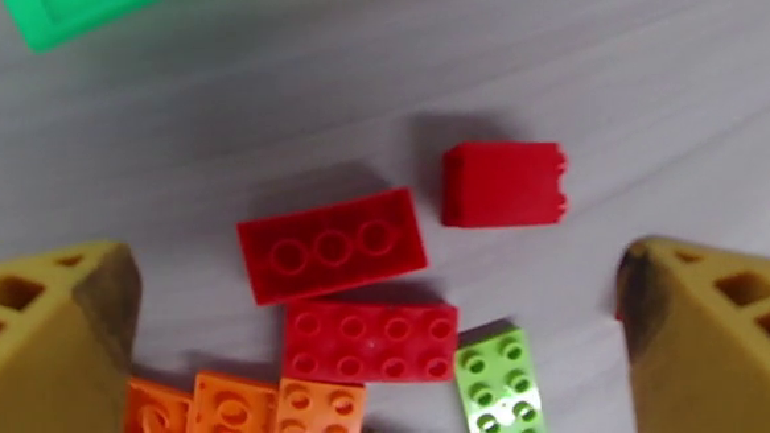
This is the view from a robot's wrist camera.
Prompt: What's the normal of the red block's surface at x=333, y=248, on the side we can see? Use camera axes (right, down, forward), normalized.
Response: [0.17, 0.05, -0.98]

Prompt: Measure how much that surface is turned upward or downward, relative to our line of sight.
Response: 7° downward

